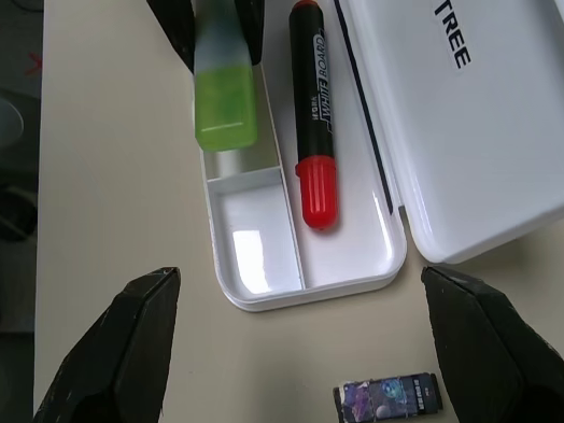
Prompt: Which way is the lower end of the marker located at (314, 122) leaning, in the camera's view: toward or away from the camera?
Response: Toward

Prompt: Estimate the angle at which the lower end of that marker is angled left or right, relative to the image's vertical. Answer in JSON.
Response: {"direction": "right", "degrees": 5}

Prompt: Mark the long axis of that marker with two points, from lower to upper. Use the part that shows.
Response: (322, 229) and (304, 0)

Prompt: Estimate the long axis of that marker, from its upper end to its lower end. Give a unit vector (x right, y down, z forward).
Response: x=0.05, y=0.94, z=-0.34

